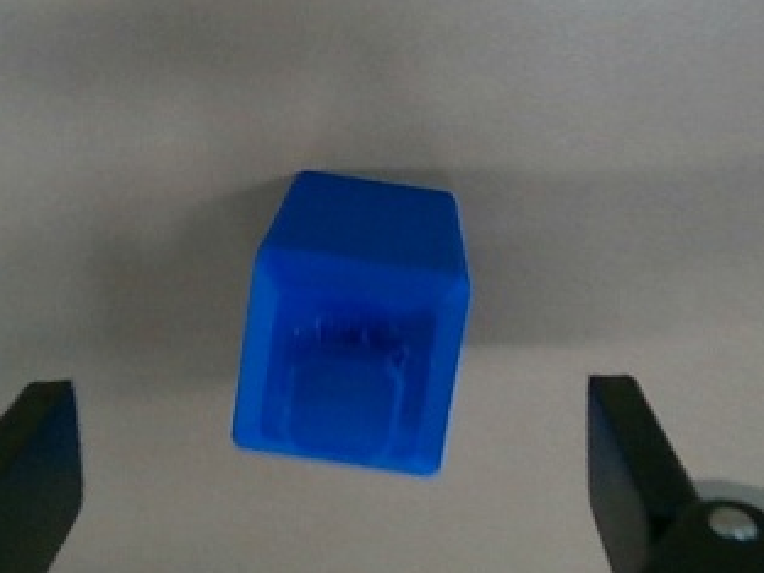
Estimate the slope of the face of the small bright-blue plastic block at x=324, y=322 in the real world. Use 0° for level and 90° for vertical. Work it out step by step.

Normal (right, down, forward): x=-0.05, y=0.25, z=-0.97
Up: x=-0.03, y=0.34, z=-0.94
Result: 5 deg

